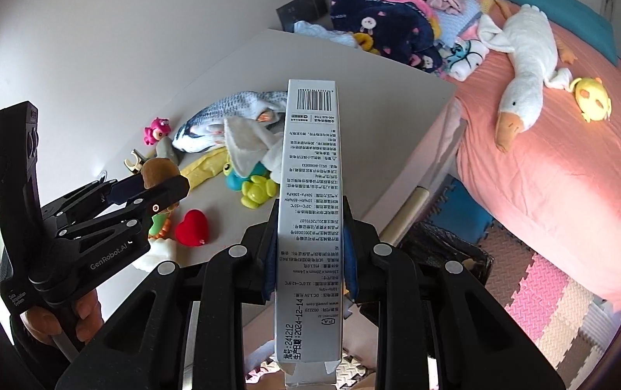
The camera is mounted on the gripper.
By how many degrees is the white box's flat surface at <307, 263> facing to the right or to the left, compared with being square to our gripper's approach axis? right by 5°
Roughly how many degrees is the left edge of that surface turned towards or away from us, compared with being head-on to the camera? towards by 4°
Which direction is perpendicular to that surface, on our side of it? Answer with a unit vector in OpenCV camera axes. (0.07, -0.29, -0.96)
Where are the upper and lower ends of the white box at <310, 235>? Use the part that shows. <312, 80> and <307, 386>
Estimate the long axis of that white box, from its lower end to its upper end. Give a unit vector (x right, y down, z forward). (0.02, -0.96, 0.28)
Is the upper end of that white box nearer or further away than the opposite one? further away
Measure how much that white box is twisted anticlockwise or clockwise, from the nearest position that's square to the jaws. clockwise by 1°
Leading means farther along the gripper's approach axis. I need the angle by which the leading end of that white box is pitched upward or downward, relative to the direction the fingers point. up by 47°
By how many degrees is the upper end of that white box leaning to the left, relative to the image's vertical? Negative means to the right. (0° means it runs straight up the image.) -1
